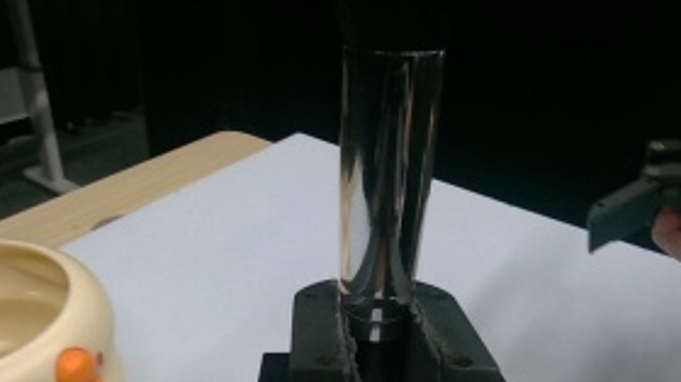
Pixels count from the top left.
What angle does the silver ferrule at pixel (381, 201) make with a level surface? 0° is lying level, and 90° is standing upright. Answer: 83°.
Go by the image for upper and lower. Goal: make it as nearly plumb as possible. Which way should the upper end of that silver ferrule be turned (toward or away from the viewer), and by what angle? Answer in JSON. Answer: {"turn": "toward", "degrees": 5}
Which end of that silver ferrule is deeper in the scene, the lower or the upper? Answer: The lower end.
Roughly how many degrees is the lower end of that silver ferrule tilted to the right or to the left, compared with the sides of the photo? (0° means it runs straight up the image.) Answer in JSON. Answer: {"direction": "left", "degrees": 6}
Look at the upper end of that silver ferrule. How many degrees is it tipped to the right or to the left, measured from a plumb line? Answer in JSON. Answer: {"direction": "left", "degrees": 5}
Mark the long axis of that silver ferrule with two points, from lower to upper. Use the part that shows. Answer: (367, 340) and (396, 49)
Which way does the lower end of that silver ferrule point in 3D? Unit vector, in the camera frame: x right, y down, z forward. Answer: x=-0.05, y=0.93, z=0.37
